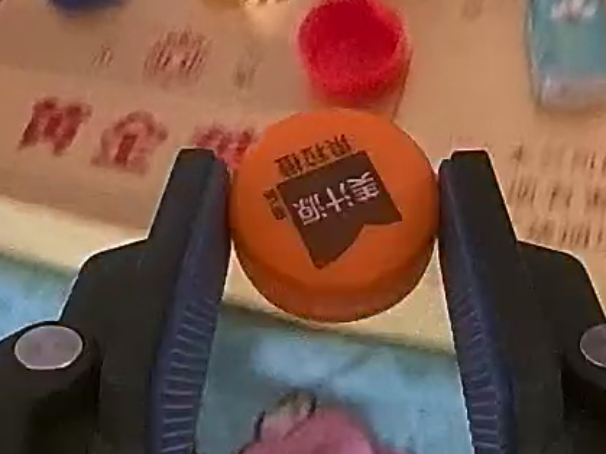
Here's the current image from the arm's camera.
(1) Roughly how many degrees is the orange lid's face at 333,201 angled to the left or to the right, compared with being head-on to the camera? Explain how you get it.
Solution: Normal (right, down, forward): x=-0.02, y=-0.41, z=-0.91
Result: 0°
